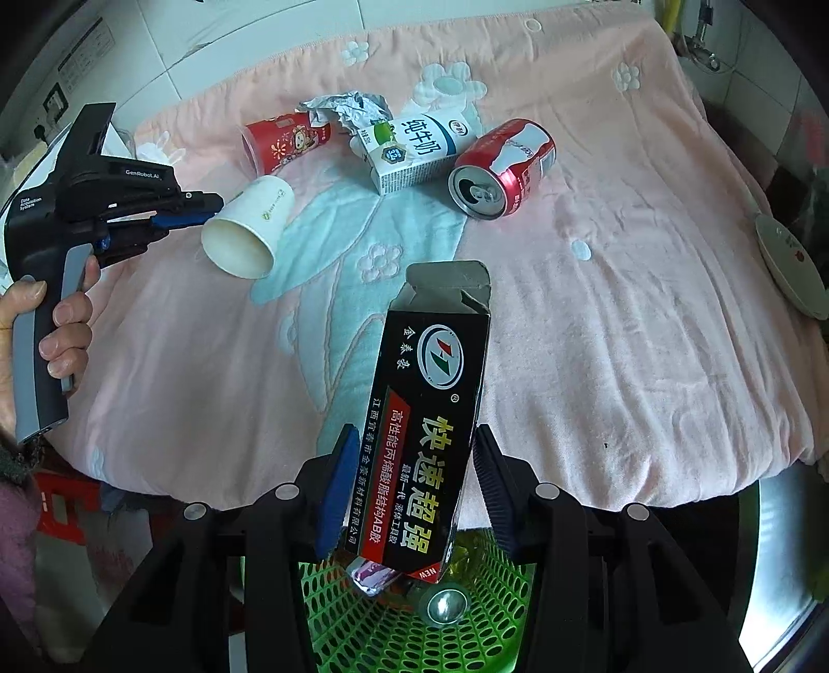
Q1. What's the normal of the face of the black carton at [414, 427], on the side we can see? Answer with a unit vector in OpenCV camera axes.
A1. x=-0.31, y=-0.19, z=-0.93

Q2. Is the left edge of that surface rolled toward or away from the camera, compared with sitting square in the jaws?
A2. away

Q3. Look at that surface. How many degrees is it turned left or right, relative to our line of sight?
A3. 18 degrees left

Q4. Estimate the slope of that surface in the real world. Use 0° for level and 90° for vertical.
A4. 20 degrees

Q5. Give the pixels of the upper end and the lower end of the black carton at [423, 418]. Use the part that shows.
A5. [451, 256] and [391, 577]

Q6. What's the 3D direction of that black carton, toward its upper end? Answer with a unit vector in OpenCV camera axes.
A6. x=0.18, y=-0.98, z=0.13

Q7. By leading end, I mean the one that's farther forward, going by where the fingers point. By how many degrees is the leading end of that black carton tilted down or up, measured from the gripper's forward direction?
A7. 70 degrees up

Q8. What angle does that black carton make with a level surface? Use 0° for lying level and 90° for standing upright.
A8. 18 degrees

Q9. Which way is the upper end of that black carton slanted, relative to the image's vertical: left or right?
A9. right

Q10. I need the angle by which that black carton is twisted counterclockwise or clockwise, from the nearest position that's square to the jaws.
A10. 11 degrees clockwise

